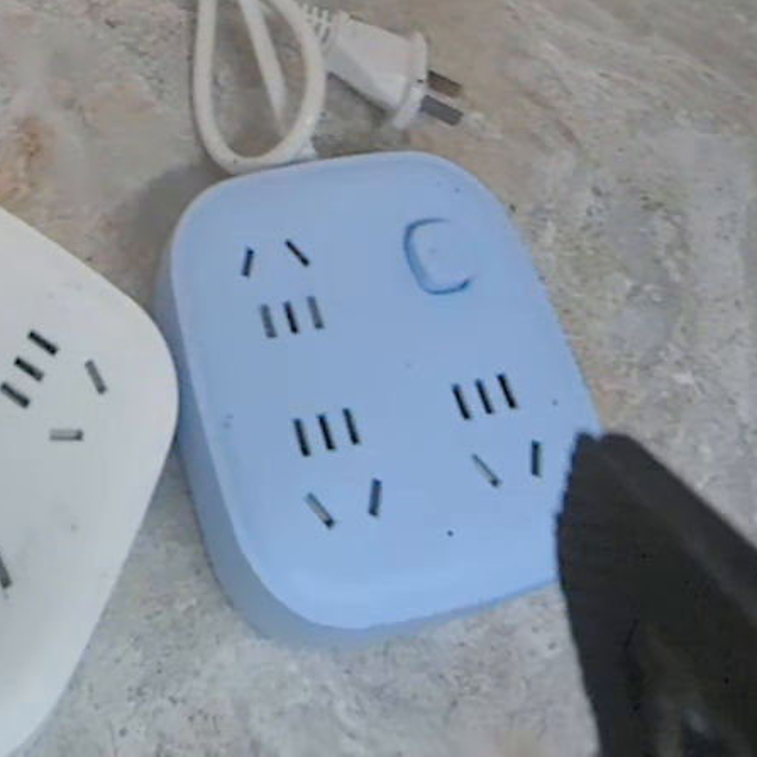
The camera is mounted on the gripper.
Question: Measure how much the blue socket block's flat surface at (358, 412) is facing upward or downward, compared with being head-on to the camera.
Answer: 18 degrees up

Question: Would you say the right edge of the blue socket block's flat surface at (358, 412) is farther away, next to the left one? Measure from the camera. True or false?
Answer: true

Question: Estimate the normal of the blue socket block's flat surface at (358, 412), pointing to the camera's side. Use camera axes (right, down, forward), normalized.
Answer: (0.33, -0.31, -0.89)

